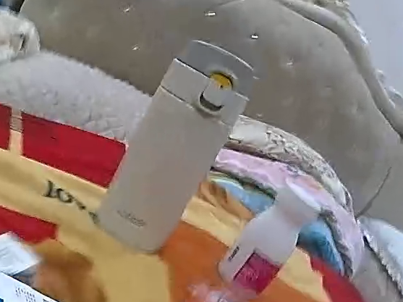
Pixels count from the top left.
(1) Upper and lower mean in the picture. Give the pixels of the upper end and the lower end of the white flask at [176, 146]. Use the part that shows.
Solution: [224, 50] and [126, 244]
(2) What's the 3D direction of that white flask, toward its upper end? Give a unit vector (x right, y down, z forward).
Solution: (0.46, -0.85, -0.26)
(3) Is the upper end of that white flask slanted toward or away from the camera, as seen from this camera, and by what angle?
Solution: 17 deg toward the camera
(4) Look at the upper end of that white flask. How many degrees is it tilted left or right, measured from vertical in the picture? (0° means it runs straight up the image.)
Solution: 27 deg right
